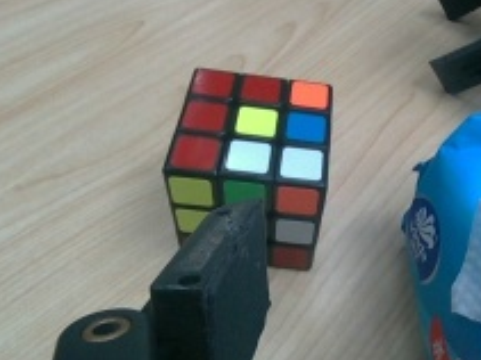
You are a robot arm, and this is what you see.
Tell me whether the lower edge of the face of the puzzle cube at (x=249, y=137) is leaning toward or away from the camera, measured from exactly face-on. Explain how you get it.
Normal (right, down, forward): (-0.02, -0.64, -0.76)
Result: toward
